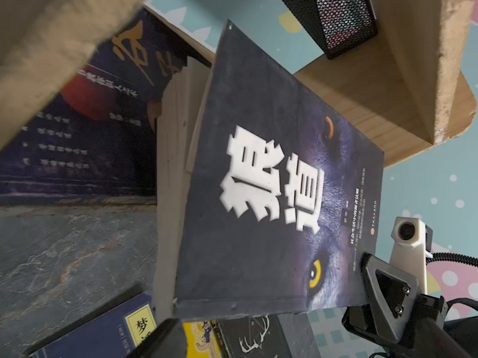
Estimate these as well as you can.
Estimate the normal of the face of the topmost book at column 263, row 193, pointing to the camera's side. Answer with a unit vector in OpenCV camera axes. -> (0.68, -0.07, -0.73)
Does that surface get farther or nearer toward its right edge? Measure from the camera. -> farther
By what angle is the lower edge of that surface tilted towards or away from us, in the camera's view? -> 3 degrees towards us
